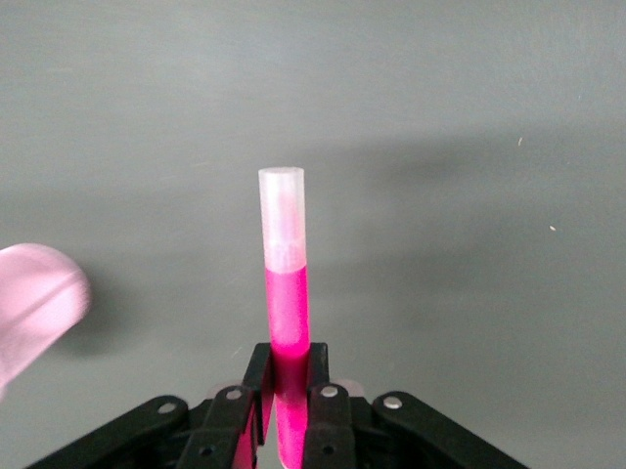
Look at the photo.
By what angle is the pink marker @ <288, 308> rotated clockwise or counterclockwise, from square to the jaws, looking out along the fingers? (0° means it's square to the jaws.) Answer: 0°
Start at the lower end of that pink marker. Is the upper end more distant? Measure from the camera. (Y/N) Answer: N
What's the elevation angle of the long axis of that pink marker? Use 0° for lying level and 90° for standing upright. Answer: 3°
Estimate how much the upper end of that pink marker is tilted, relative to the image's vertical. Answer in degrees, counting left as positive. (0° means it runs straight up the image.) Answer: 2
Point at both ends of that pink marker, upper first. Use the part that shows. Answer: <282, 167> and <295, 468>
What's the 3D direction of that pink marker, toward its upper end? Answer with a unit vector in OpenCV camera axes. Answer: (-0.02, -0.96, -0.28)
